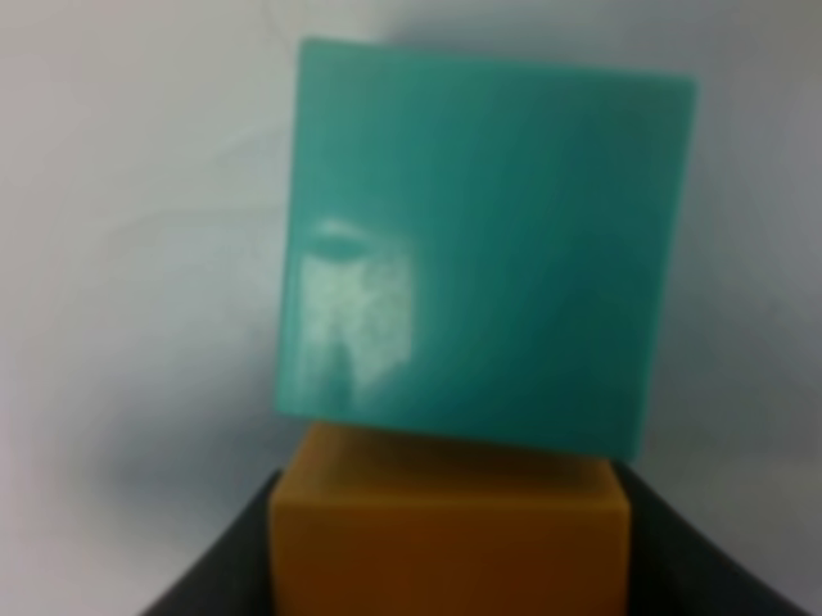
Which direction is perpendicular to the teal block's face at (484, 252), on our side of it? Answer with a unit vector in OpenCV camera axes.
(-0.07, 0.16, -0.99)
